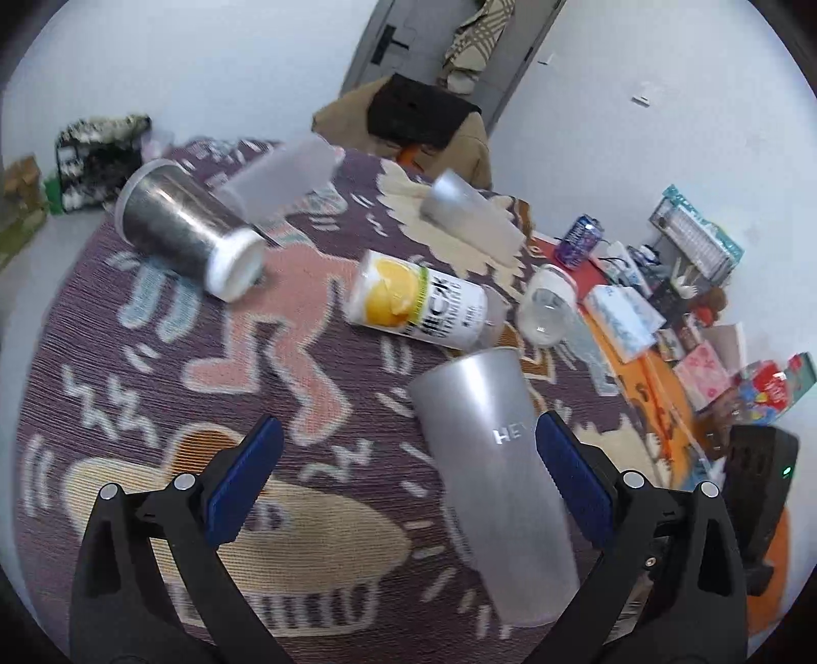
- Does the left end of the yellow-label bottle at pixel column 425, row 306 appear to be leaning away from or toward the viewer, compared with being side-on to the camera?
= Toward the viewer
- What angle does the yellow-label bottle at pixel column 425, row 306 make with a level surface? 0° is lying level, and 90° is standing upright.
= 1°
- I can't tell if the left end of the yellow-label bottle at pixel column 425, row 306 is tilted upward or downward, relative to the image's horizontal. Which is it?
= Upward
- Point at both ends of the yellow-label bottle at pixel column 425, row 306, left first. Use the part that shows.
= column 351, row 284 and column 499, row 330
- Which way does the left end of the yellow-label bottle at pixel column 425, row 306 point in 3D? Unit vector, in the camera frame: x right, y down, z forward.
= x=-0.92, y=-0.26, z=-0.28
